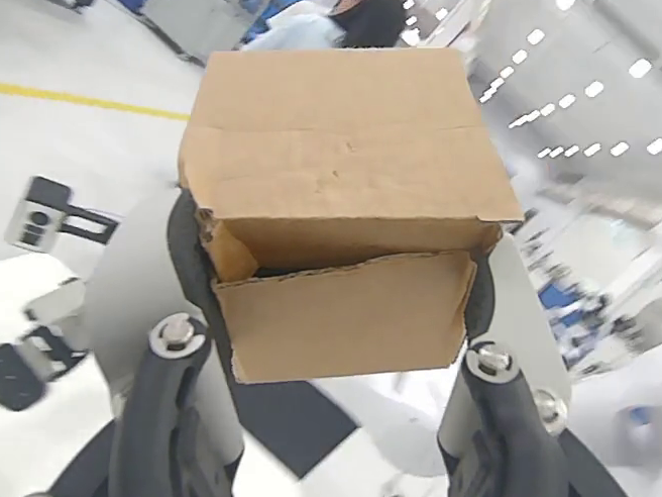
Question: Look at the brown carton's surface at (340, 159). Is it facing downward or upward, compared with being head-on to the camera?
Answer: up

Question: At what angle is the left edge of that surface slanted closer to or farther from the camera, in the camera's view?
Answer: 1 degree closer

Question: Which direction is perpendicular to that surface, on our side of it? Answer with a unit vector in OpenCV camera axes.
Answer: x=-0.01, y=-0.64, z=-0.77

